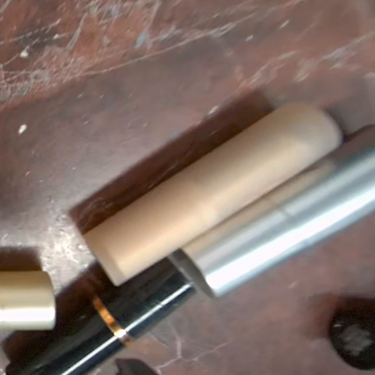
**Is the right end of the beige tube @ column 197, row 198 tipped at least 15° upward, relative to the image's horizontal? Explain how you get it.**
Ends: right column 329, row 116; left column 98, row 261
Result: yes

